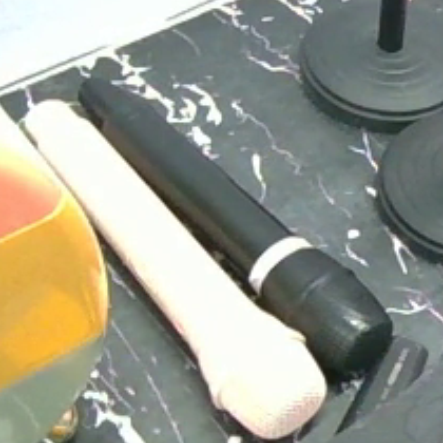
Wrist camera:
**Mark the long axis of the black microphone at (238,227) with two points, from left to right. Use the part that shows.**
(82,81) and (378,357)

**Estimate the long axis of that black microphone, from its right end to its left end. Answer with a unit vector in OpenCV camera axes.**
(-0.58, -0.58, 0.57)

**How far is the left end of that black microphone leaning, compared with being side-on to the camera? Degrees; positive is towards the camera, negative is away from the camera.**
-36

